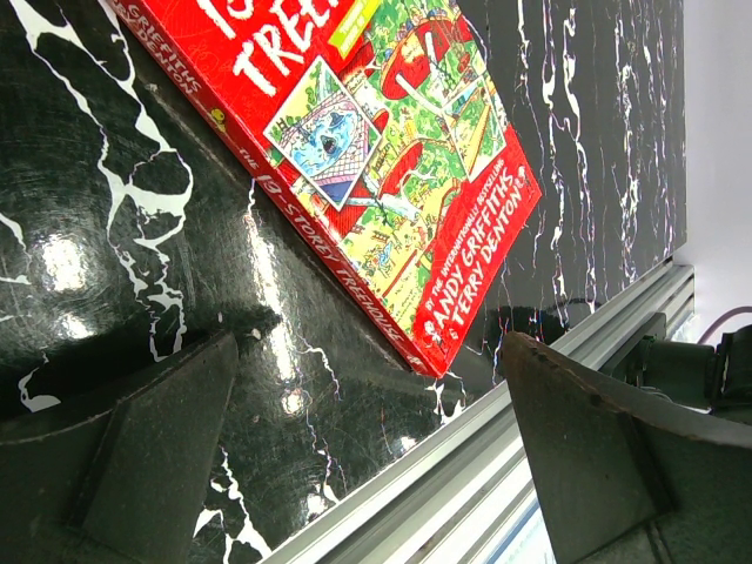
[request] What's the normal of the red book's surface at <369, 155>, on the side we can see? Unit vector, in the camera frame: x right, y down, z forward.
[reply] (0.69, 0.05, -0.72)
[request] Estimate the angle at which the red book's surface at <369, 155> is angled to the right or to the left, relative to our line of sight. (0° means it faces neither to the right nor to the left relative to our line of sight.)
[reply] 44 deg to the right
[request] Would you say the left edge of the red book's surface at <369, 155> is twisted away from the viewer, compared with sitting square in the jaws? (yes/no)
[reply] no
